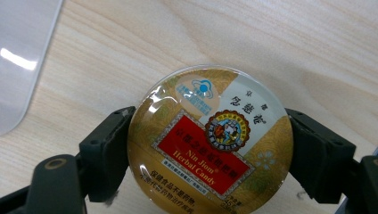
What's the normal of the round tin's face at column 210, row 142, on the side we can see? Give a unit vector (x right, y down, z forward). (-0.02, 0.20, -0.98)
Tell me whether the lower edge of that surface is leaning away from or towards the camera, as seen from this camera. Away.
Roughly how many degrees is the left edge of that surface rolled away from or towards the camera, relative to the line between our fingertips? 2 deg away.
